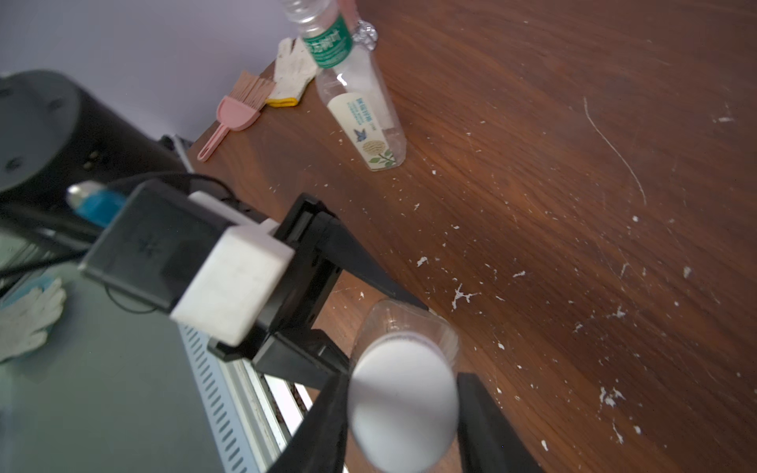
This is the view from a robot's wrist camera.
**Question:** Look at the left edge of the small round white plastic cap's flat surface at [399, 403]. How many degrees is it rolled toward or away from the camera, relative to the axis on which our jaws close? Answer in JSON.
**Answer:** {"direction": "none", "degrees": 0}

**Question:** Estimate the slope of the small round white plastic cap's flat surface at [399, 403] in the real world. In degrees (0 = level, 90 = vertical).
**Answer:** 23 degrees.

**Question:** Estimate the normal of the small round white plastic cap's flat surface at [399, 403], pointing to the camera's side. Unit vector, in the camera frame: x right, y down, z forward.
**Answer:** (-0.05, -0.08, -1.00)

